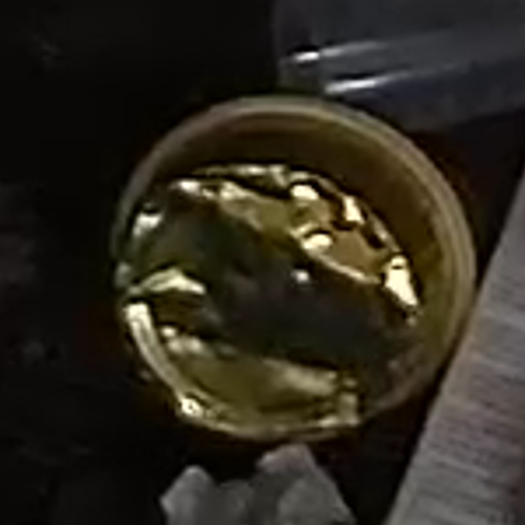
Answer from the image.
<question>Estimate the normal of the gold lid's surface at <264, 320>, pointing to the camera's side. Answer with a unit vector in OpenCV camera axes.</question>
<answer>[-0.21, 0.28, -0.94]</answer>
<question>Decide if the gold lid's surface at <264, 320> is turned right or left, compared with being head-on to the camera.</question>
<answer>left</answer>
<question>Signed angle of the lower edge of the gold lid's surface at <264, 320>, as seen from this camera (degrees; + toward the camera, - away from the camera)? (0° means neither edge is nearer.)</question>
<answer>-18</answer>
